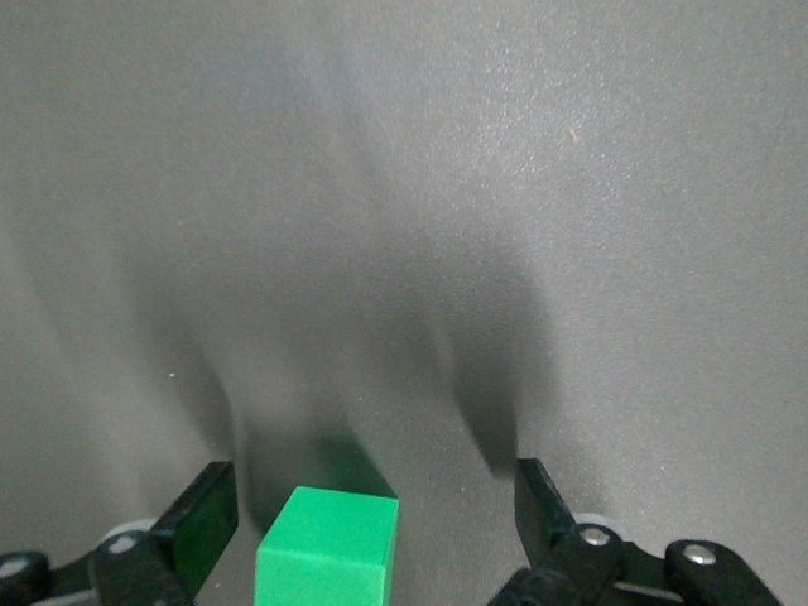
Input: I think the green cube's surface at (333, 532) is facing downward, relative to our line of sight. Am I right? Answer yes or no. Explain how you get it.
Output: Normal (right, down, forward): x=0.10, y=-0.98, z=-0.18
Result: No
